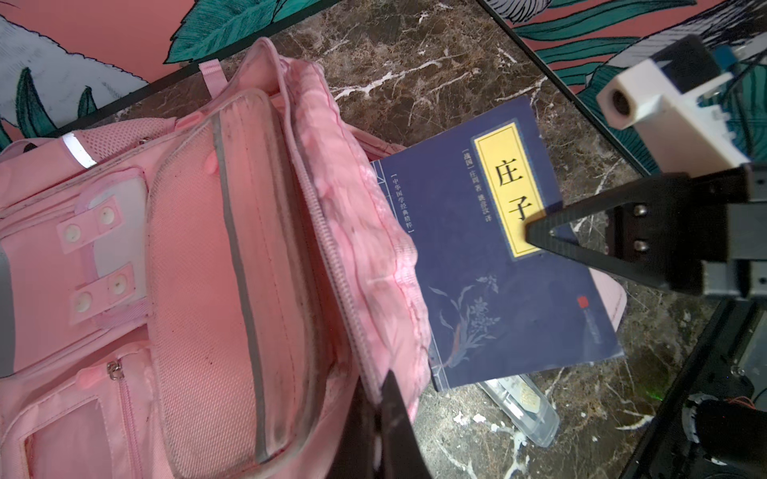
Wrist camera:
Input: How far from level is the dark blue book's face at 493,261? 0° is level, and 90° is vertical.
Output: 27 deg
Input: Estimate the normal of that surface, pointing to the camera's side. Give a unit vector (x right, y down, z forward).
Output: x=-0.23, y=0.00, z=-0.97
